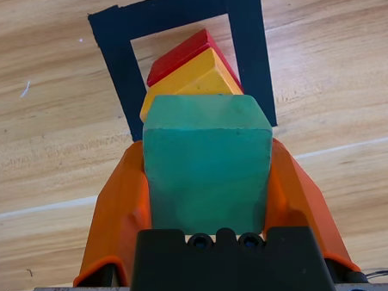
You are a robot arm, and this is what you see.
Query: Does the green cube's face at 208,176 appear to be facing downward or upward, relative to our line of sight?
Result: downward
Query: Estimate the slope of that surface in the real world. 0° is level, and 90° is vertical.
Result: 4°
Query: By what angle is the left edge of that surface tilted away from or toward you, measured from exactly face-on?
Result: 4° toward me
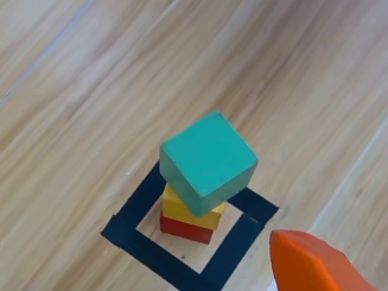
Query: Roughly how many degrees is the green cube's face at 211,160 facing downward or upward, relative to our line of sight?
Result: 24° upward
